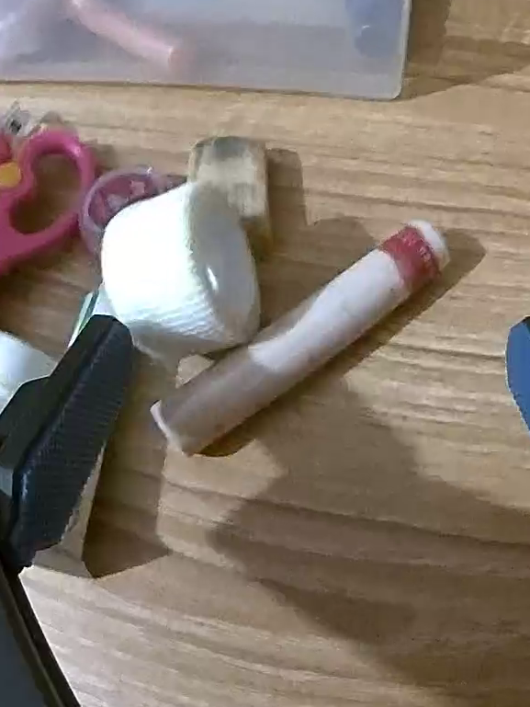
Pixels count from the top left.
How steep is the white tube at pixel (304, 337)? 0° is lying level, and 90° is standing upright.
2°
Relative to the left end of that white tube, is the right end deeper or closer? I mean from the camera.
Deeper
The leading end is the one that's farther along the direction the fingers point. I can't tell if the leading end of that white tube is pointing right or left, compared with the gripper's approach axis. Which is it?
Right
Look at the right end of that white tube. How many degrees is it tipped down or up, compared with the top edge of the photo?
Up by 37°
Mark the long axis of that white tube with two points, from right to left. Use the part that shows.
(438, 232) and (165, 436)
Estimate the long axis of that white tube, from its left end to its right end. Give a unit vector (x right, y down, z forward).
(0.80, -0.59, 0.09)
